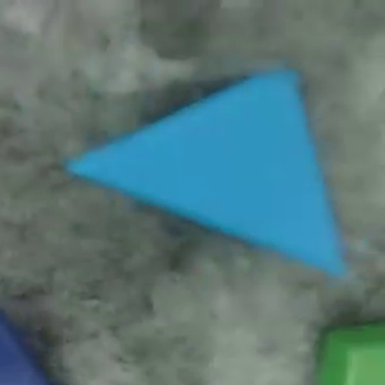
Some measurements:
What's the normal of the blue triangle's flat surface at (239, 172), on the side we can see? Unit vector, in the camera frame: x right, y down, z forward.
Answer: (0.26, 0.17, -0.95)
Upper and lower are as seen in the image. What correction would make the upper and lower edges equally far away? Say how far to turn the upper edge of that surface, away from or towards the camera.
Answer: Turn it 9 degrees away from the camera
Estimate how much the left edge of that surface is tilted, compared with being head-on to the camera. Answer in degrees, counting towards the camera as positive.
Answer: 19
